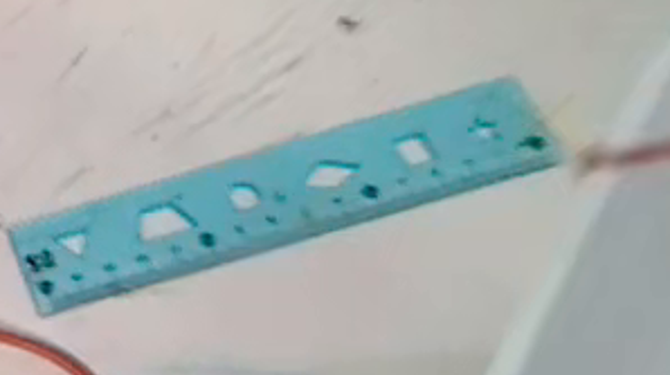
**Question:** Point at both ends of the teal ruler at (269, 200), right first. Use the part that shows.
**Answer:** (544, 115) and (20, 276)

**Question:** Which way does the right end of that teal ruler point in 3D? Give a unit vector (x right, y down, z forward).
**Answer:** (0.90, -0.32, 0.31)

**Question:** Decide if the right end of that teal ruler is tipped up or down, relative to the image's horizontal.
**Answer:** up

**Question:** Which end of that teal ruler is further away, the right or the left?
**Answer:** right

